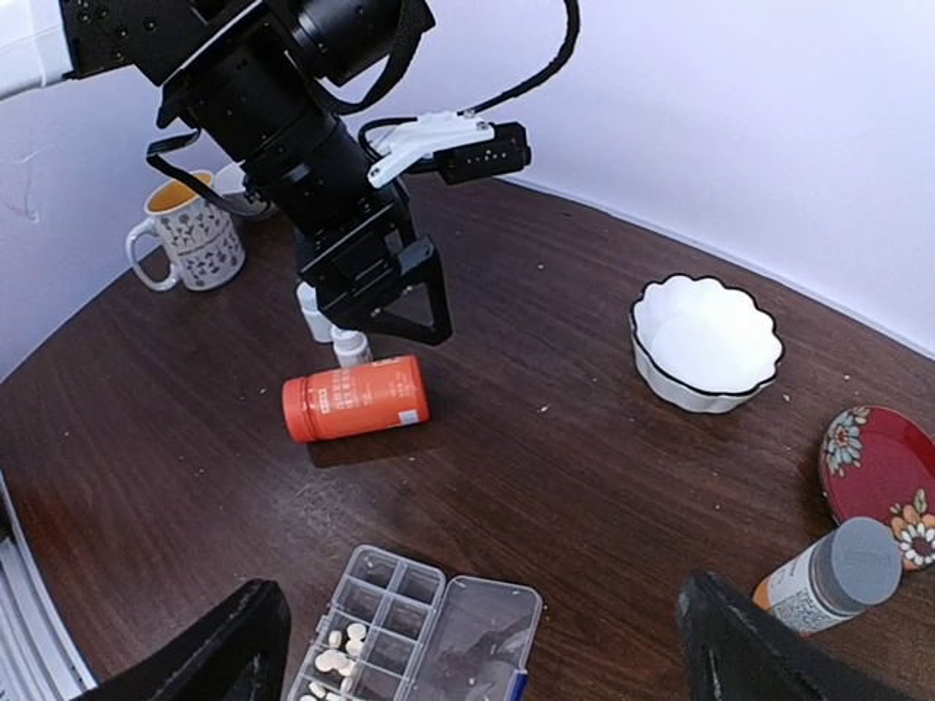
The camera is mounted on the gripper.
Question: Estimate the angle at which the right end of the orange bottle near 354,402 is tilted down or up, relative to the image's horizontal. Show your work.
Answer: Ends: right 424,388; left 284,415
Result: Up by 11°

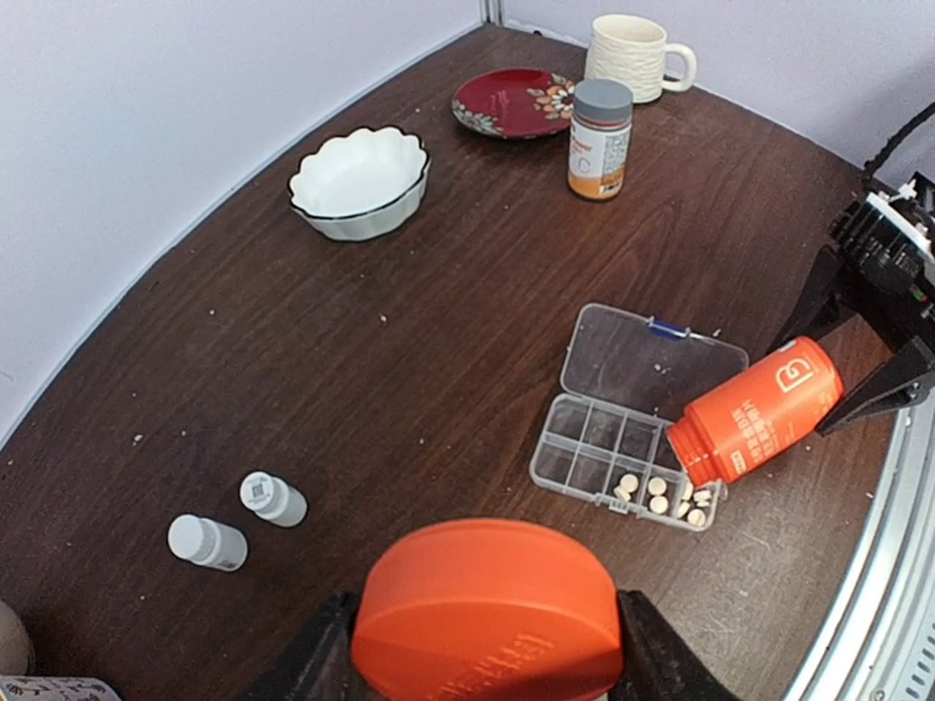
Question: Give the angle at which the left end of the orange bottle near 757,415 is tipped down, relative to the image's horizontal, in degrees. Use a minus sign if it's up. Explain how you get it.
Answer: Ends: left 679,460; right 833,365
Result: 32

